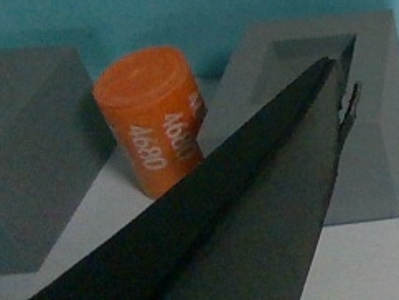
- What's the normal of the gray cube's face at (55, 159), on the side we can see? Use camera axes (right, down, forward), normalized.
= x=0.91, y=0.04, z=-0.40
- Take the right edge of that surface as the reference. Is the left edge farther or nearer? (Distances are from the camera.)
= Nearer
